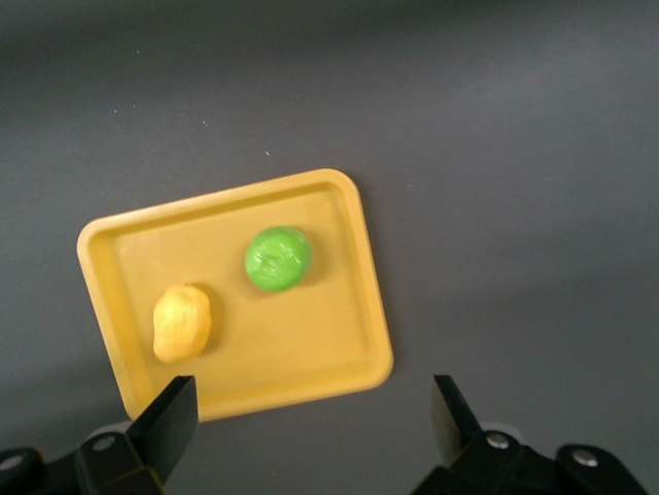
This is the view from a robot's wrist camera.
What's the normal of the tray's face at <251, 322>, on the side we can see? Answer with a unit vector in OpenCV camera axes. [0.00, 0.13, -0.99]
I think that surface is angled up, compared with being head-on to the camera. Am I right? No
